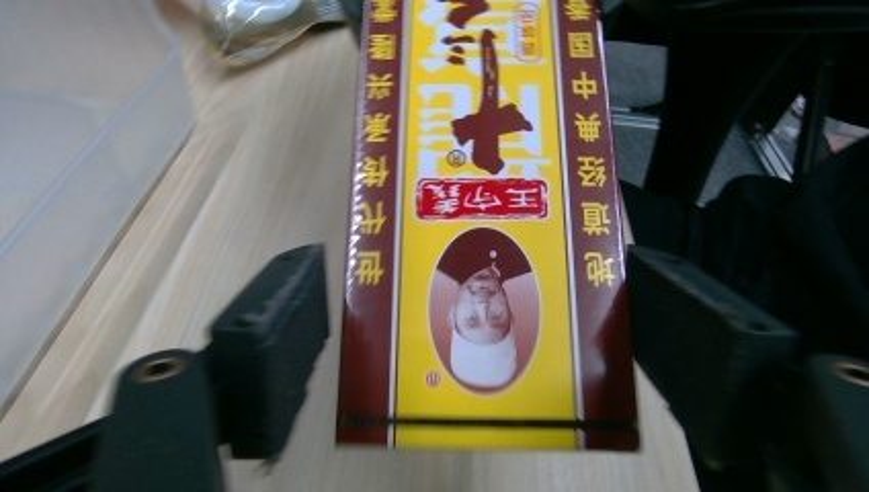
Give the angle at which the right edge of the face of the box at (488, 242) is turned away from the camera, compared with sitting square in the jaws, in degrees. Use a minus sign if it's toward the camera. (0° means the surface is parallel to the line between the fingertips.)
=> -1
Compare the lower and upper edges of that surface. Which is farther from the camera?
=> Upper.
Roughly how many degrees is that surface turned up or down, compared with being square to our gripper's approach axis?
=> Up by 33°.
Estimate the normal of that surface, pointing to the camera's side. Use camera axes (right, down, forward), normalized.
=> (-0.02, -0.27, -0.96)
